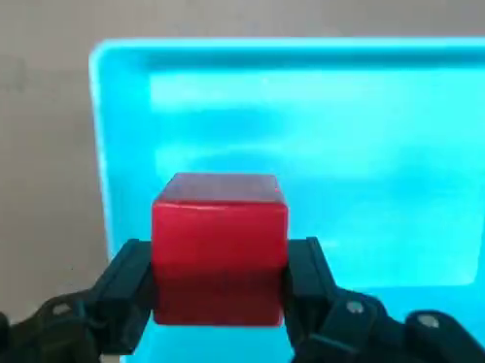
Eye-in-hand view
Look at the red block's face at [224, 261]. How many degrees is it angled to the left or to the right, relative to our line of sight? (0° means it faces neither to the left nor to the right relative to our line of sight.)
Left by 4 degrees.
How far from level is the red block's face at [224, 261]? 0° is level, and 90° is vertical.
6 degrees.
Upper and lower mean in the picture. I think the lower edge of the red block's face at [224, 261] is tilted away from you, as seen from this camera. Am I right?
Yep.
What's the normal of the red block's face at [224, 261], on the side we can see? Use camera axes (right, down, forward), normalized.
x=-0.02, y=0.26, z=-0.97
